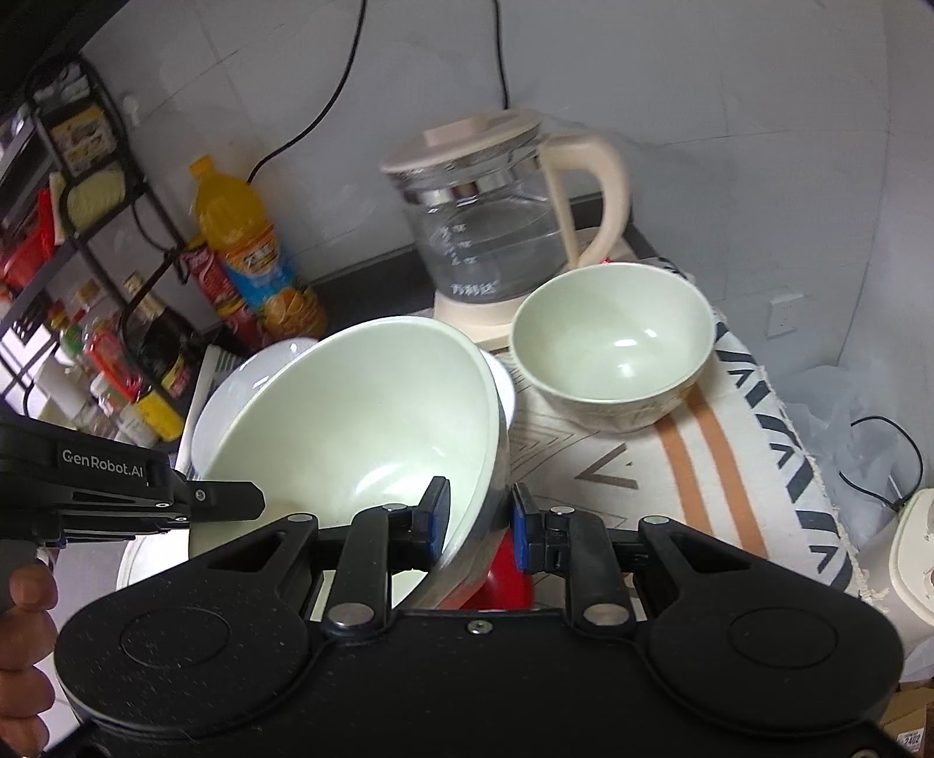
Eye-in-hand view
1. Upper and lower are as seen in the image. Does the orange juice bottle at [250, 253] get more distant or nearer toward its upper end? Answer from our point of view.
nearer
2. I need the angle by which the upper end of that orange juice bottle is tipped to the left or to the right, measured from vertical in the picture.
to the left by 30°
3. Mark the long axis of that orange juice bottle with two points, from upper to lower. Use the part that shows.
[199, 158] and [307, 346]
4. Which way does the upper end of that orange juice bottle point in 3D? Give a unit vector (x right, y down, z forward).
(-0.32, -0.72, -0.61)
